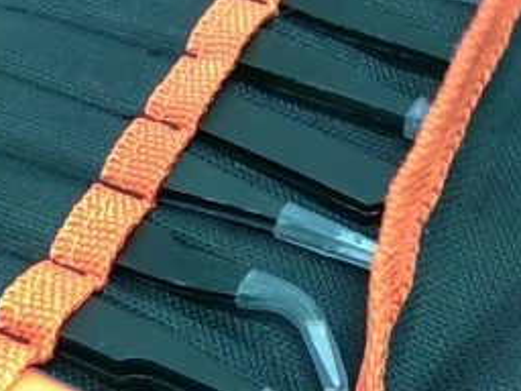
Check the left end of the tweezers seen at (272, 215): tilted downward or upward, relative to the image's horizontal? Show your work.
Ends: left (167, 174); right (374, 254)
Result: Upward
